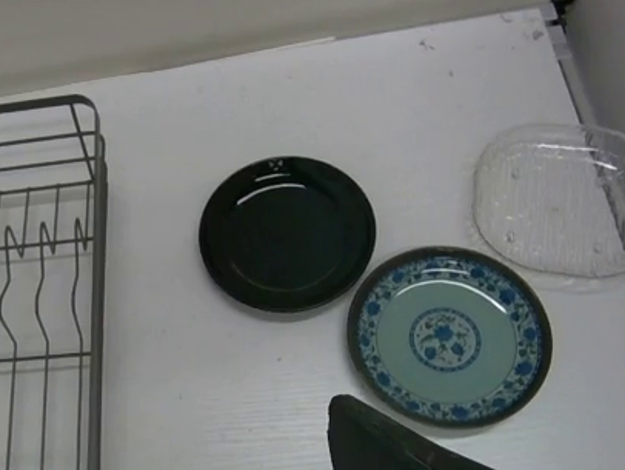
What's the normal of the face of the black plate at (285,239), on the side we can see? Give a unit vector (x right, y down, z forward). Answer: (0.05, -0.49, -0.87)
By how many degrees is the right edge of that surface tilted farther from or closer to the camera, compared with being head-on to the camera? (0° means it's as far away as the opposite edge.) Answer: 1 deg farther from the camera.
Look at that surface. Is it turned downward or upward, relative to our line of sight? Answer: Upward.
